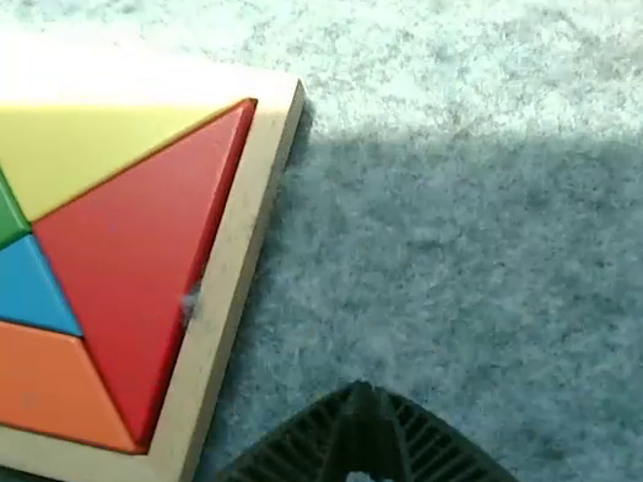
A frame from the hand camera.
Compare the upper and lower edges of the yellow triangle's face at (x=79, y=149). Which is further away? Upper.
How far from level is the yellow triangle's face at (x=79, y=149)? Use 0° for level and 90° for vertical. 3 degrees.
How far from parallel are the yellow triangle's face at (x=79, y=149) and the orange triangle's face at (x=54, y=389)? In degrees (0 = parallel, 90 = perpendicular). 6 degrees.
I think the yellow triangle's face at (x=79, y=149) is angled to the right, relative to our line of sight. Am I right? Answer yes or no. No.
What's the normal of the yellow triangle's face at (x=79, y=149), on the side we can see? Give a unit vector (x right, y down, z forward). (-0.20, -0.38, -0.90)
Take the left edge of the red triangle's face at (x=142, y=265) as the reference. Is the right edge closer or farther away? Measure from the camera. Closer.
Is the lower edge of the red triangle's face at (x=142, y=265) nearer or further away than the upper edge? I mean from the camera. Nearer.
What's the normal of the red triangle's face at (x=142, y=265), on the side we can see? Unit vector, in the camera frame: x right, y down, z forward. (-0.18, -0.33, -0.93)
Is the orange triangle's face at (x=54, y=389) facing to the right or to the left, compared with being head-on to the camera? Left.
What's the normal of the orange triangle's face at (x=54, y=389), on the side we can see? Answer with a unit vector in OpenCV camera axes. (-0.22, -0.29, -0.93)
